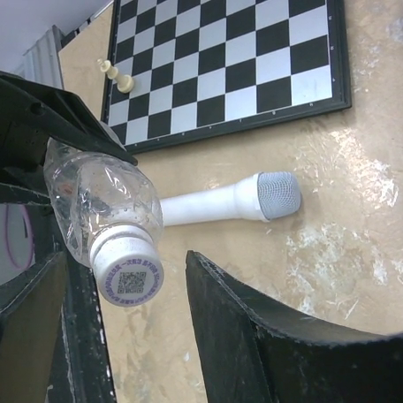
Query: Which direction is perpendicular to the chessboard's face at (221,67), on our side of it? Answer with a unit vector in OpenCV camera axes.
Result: [-0.42, -0.26, -0.87]
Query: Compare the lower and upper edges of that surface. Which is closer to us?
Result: lower
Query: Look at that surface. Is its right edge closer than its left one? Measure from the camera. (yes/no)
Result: yes
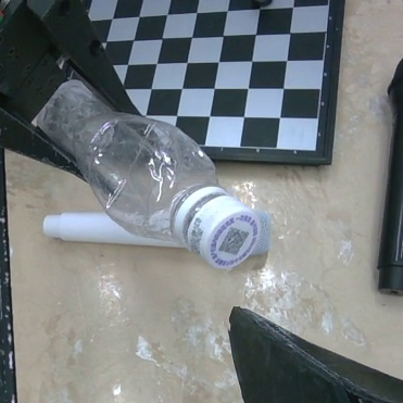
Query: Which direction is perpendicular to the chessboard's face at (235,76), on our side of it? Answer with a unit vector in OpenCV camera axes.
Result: [-0.08, -0.43, -0.90]
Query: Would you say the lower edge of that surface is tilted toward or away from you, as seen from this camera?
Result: toward
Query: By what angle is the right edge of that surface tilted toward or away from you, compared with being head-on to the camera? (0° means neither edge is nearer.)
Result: toward by 3 deg
